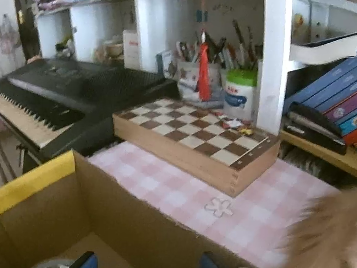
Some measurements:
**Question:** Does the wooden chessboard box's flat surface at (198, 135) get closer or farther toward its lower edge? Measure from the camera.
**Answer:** closer

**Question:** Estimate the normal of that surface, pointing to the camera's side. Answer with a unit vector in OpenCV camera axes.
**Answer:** [-0.01, -0.89, -0.46]

